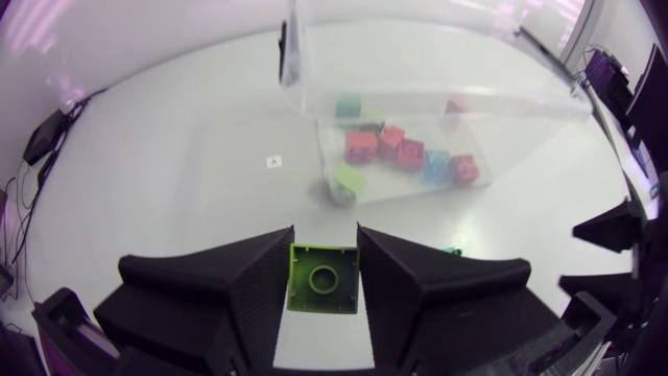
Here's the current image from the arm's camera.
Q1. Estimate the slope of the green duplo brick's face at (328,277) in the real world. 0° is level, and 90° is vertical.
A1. 14°.

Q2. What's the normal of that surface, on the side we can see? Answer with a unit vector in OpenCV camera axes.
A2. [0.01, -0.23, -0.97]

